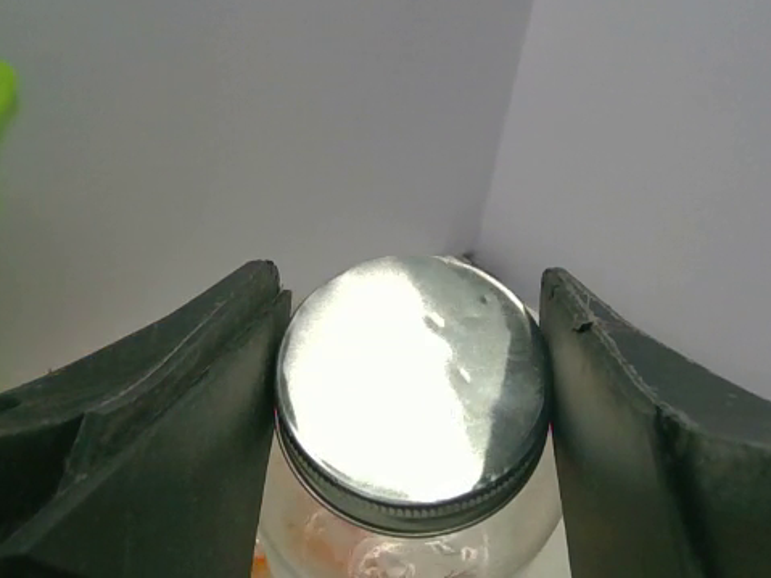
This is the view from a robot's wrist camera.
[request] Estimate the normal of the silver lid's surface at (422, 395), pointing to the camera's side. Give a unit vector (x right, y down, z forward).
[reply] [0.01, -0.58, -0.82]
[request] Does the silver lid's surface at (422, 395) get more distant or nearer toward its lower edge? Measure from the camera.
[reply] Nearer.
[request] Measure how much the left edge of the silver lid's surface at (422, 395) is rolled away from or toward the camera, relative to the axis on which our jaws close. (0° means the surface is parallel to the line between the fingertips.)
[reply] 4 deg toward.
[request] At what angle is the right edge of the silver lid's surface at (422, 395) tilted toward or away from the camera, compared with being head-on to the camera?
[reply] 3 deg away.
